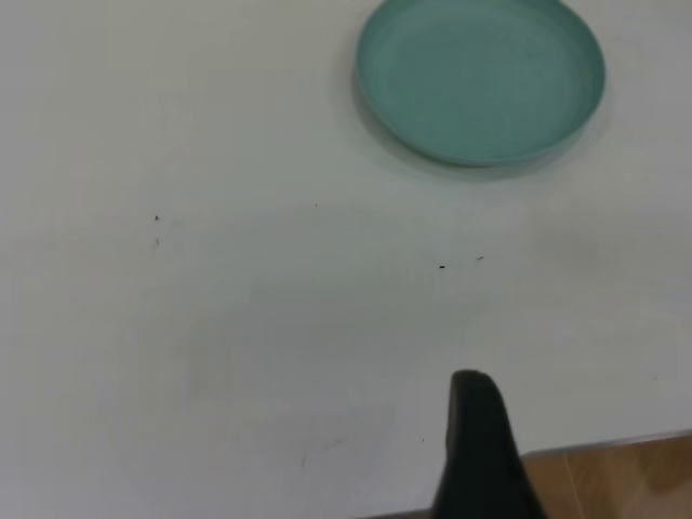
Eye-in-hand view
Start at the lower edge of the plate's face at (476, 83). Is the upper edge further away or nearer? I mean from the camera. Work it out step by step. Normal (right, down, forward): x=-0.02, y=-0.42, z=-0.91
Result: Further away
